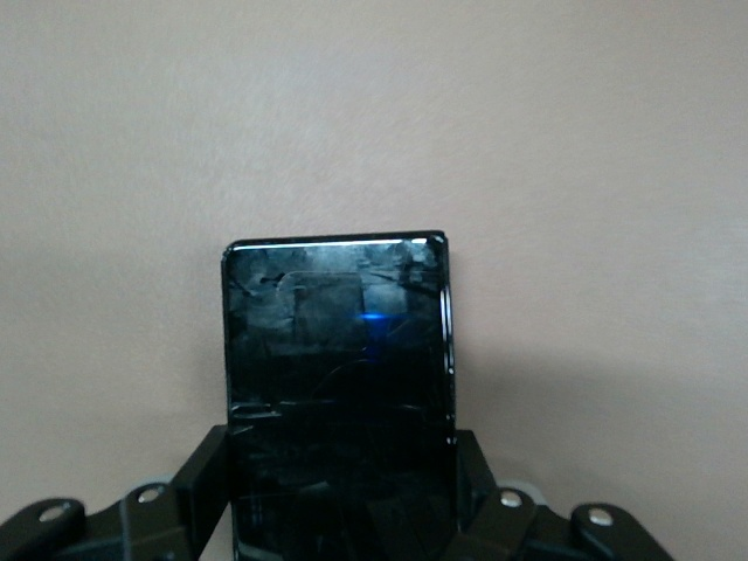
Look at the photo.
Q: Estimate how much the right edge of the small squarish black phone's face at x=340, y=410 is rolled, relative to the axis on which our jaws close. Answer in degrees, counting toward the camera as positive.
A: 3
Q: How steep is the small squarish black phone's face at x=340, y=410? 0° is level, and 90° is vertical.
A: 1°
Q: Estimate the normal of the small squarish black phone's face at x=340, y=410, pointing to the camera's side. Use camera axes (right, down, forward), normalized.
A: [-0.04, -0.02, -1.00]
